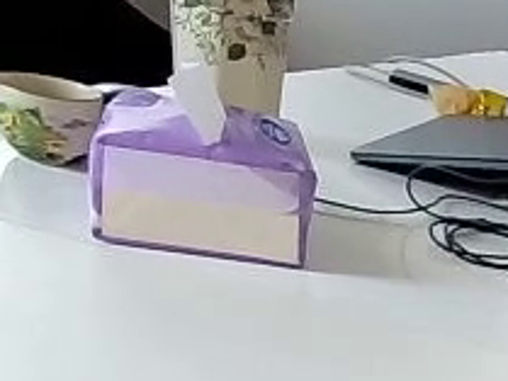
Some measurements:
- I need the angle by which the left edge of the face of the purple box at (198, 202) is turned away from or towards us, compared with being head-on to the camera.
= Away from us by 5°.
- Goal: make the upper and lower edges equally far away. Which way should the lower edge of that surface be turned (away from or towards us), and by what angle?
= Turn it towards us by 11°.
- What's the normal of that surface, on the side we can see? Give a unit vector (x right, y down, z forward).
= (-0.04, 0.17, -0.98)
